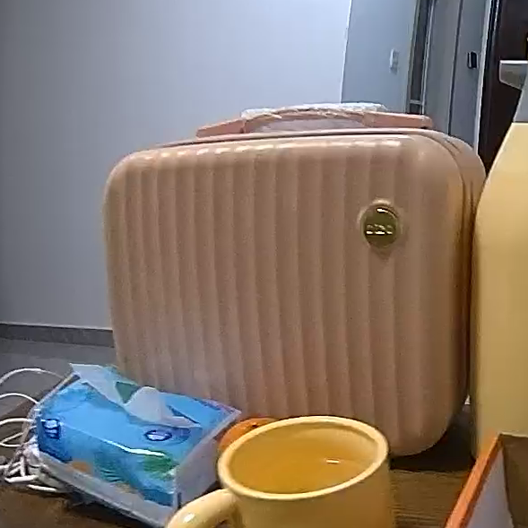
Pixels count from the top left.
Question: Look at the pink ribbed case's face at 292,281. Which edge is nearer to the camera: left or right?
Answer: Right

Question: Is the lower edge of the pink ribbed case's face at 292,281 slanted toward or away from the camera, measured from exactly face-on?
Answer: Away

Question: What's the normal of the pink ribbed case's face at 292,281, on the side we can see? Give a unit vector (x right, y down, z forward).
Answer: (-0.47, 0.18, -0.86)

